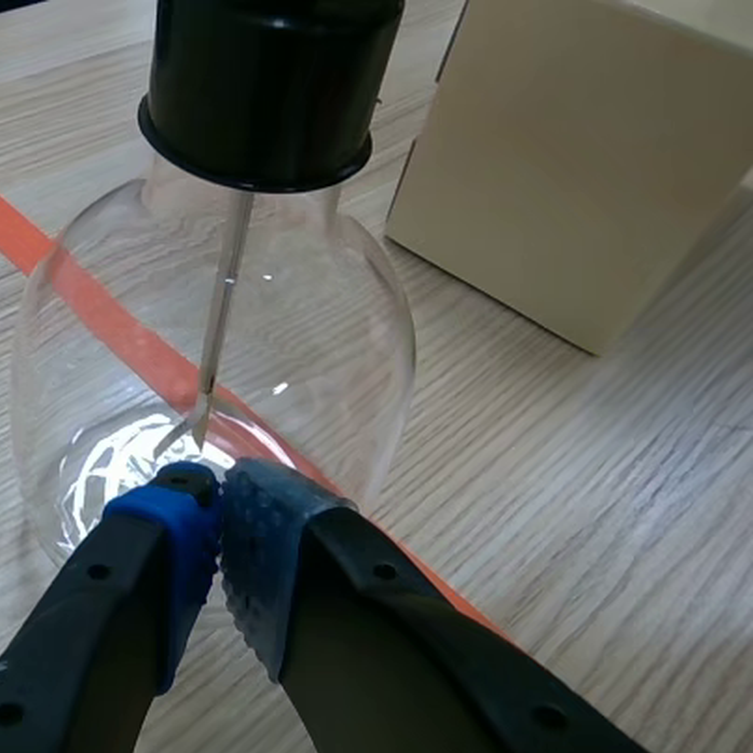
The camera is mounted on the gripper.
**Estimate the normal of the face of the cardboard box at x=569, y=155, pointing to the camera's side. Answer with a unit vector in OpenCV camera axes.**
x=-0.52, y=0.47, z=-0.72

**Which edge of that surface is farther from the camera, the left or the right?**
left

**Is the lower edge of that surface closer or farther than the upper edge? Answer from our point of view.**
farther

